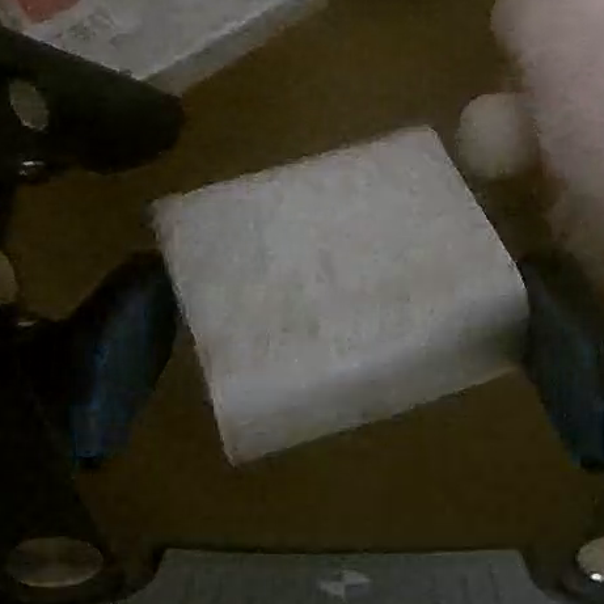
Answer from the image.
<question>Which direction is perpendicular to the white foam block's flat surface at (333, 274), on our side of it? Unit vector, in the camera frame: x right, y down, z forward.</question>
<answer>(-0.07, -0.51, -0.86)</answer>
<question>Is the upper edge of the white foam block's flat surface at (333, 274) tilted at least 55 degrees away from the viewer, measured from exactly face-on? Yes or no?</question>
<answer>No</answer>
